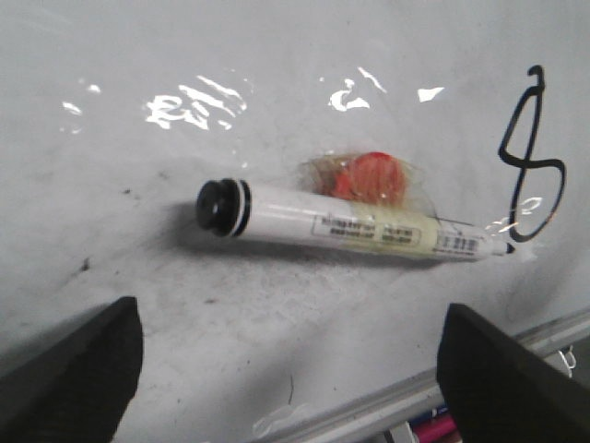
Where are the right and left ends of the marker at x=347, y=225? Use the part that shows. x=512, y=250 and x=196, y=203
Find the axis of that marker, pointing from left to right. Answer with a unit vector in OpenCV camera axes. x=0.80, y=0.12, z=0.59
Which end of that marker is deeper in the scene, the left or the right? the right end
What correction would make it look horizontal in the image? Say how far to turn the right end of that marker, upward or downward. turn it 9 degrees upward
